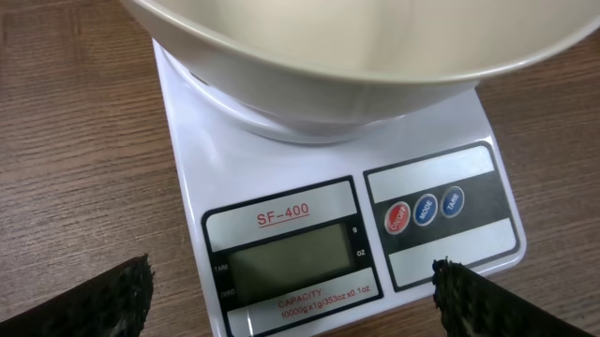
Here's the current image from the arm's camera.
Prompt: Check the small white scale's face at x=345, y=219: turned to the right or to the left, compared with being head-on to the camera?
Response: right

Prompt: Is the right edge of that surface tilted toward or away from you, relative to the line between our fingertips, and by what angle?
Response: away by 8 degrees

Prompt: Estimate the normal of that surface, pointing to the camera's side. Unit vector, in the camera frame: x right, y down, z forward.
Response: (0.14, -0.14, -0.98)

